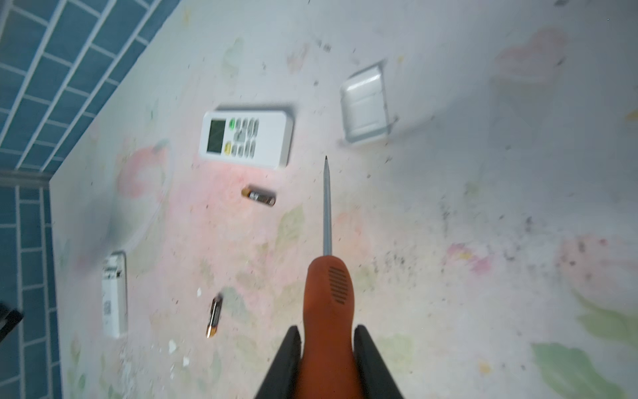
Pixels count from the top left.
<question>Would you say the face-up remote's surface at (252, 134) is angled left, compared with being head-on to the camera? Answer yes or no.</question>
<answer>yes</answer>
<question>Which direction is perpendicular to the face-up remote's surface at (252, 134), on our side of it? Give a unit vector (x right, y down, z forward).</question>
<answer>x=-0.49, y=-0.06, z=-0.87</answer>
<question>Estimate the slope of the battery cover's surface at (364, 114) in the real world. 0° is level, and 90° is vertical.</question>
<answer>1°</answer>
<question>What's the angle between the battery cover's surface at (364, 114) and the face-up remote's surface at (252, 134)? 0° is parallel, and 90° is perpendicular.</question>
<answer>1°</answer>
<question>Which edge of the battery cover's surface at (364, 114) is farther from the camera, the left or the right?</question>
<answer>the left edge</answer>
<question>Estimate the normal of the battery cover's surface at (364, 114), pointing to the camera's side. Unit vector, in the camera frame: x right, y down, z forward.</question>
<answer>x=-0.50, y=-0.05, z=-0.87</answer>
